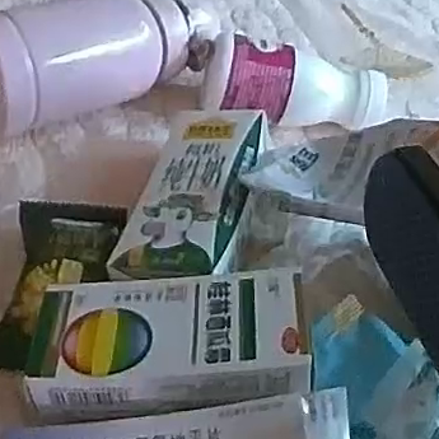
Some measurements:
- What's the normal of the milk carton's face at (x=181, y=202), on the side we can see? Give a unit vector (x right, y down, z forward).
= x=-0.15, y=-0.73, z=-0.66
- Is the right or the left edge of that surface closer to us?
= Right
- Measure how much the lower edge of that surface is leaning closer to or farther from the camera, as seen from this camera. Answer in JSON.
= {"direction": "closer", "degrees": 50}
